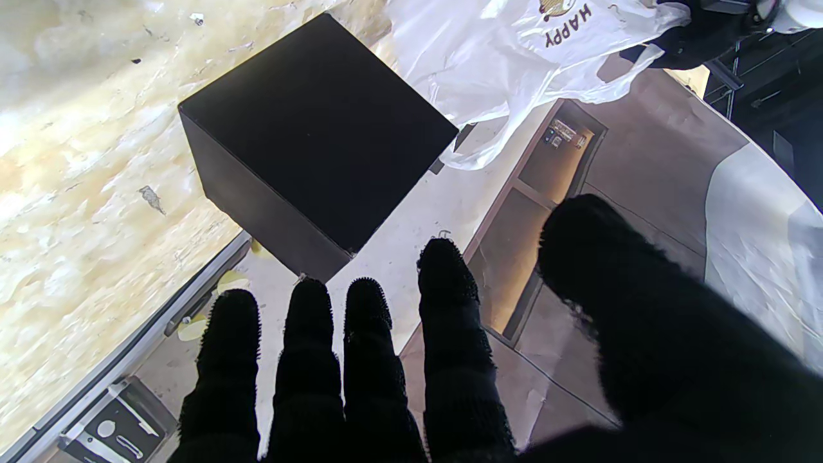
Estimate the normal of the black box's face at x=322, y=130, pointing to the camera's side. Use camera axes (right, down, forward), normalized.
[0.37, -0.30, -0.88]
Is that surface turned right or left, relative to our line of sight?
Right.
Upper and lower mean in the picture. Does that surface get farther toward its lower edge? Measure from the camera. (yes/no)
No.
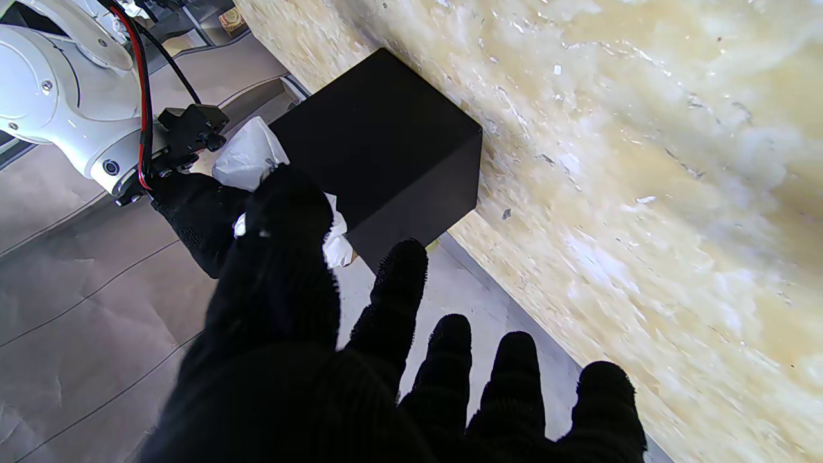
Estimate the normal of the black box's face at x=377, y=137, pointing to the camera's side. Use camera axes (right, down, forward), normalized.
[-0.11, -0.40, -0.91]
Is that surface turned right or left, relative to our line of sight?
Left.
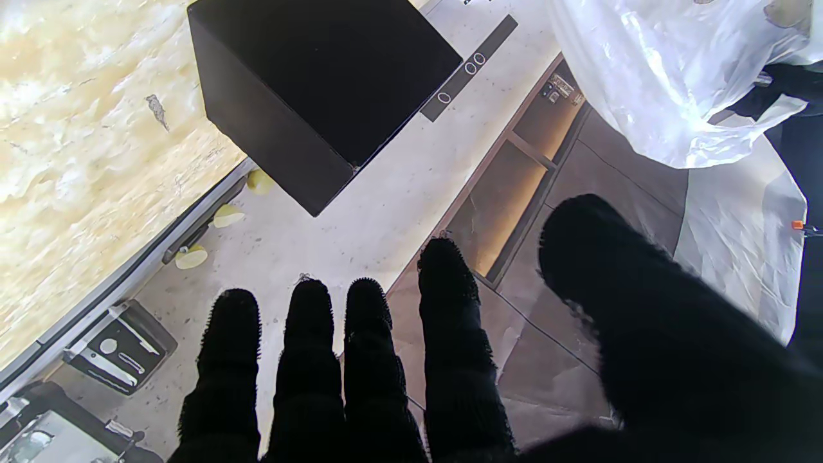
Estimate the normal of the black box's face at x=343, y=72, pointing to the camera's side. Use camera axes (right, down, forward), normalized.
[0.43, -0.16, -0.89]
